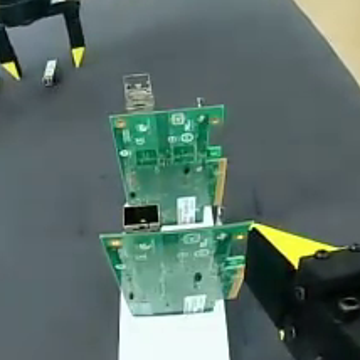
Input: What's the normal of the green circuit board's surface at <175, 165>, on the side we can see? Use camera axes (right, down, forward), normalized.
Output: x=0.14, y=0.81, z=-0.57
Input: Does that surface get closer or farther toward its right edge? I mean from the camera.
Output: Farther
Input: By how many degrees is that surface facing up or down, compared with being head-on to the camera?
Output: Down by 52°
